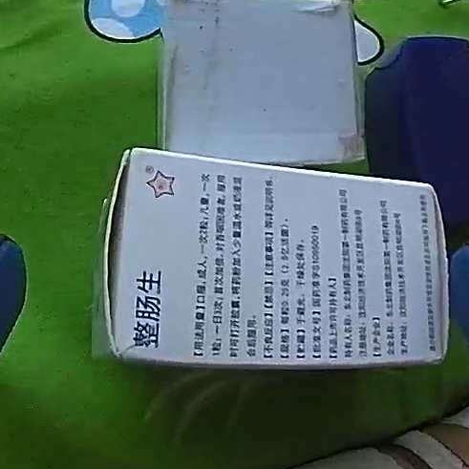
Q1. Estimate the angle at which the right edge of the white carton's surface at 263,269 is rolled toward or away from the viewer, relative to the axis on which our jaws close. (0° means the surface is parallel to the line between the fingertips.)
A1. away by 6°

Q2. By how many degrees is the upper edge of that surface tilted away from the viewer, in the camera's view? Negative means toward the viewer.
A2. 7

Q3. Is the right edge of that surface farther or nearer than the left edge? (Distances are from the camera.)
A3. farther

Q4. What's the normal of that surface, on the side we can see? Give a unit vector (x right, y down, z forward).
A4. (0.12, -0.18, -0.98)

